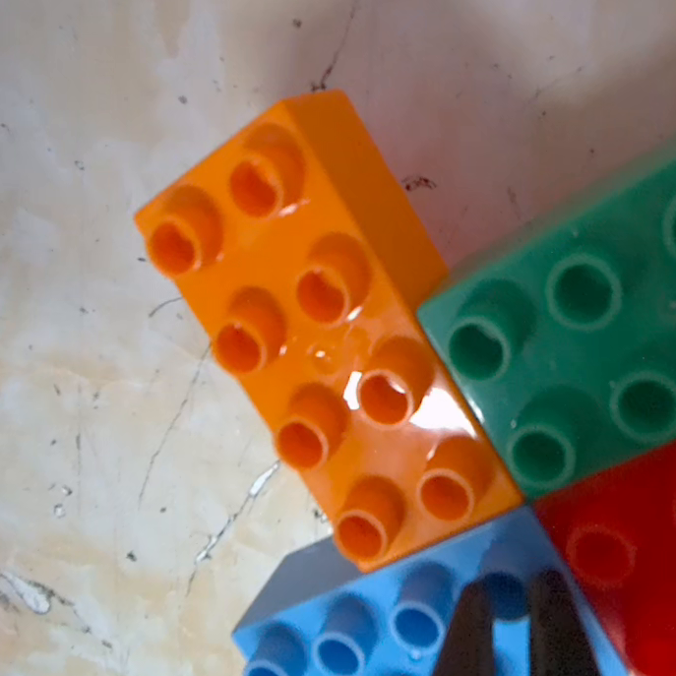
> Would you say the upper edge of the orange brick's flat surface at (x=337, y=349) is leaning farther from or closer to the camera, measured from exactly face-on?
closer to the camera
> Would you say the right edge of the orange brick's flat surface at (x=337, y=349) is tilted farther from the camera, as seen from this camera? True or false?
false
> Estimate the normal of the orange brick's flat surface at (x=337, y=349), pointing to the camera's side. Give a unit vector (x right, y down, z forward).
x=-0.40, y=0.37, z=-0.84
